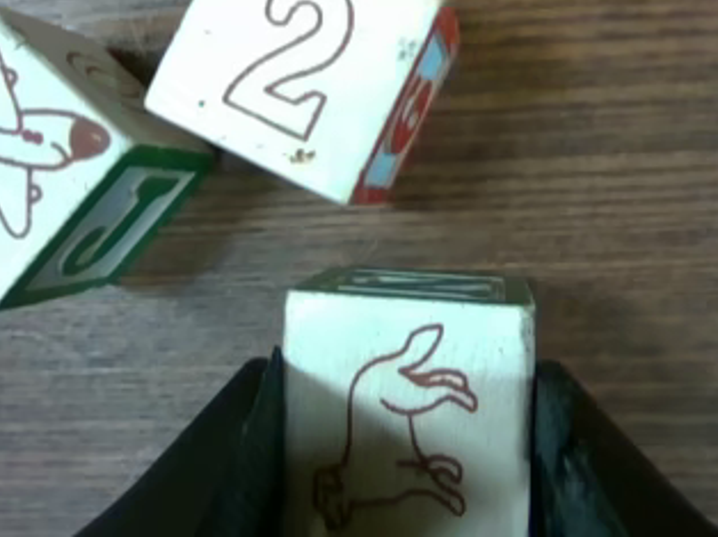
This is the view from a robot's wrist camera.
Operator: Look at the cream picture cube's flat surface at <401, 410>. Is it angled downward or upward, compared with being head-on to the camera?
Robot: down
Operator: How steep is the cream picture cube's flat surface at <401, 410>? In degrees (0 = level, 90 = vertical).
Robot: 3°
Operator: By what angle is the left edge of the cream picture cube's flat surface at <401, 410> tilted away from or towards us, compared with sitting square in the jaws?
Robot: away by 5°
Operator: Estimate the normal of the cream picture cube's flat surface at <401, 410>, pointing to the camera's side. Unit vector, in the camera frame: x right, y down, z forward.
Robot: [-0.16, 0.14, -0.98]
